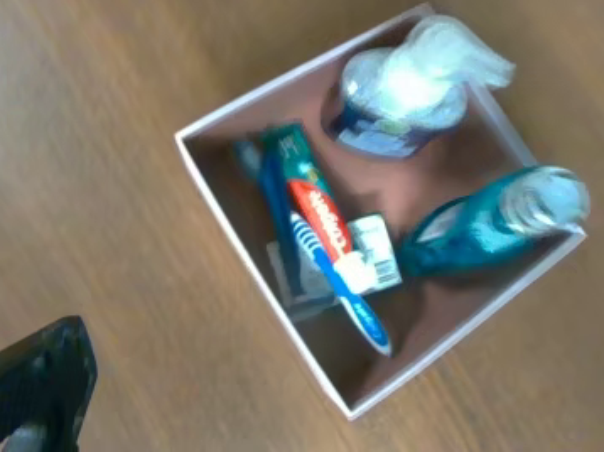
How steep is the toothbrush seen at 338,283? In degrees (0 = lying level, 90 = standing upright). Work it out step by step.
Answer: Ends: upper 289,214; lower 390,355
Axis, lower to upper (right, down, forward): [-0.57, -0.78, 0.25]
Up: [0.11, -0.13, -0.98]
Result: 12°.
